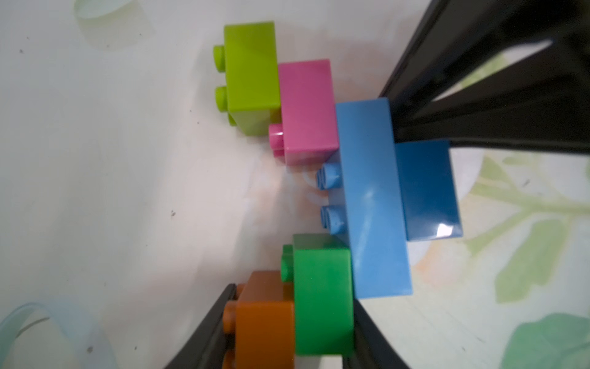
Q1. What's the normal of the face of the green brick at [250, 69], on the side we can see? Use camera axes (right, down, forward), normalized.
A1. x=-0.02, y=-0.10, z=-0.99

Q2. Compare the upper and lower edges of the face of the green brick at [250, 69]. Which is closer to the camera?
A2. Lower

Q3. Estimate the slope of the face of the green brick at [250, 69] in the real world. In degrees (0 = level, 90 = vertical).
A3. 2°

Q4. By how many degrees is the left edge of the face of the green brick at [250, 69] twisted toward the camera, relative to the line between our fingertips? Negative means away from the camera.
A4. -3

